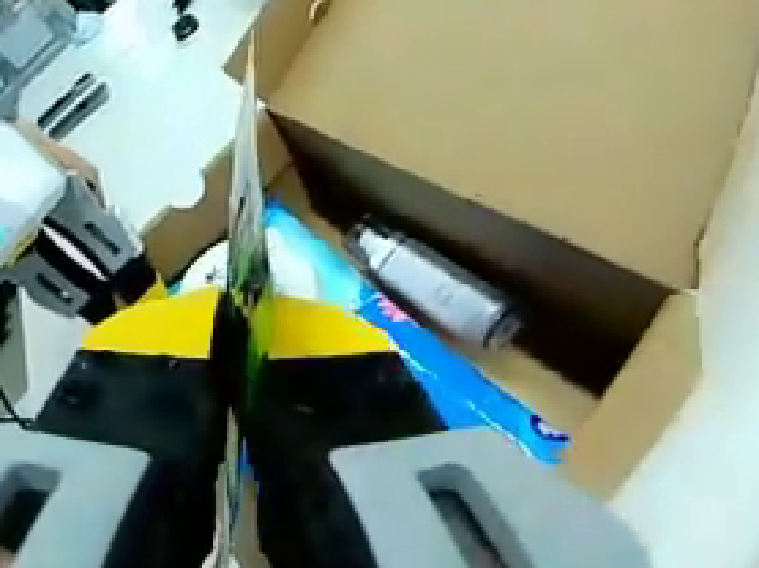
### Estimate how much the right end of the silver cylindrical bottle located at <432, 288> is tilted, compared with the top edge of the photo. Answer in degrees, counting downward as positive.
35

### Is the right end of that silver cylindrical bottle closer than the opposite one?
yes

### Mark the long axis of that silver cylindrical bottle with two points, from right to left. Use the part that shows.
<508, 340> and <355, 233>

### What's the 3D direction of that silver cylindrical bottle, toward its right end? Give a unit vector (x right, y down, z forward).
x=0.57, y=0.47, z=-0.68

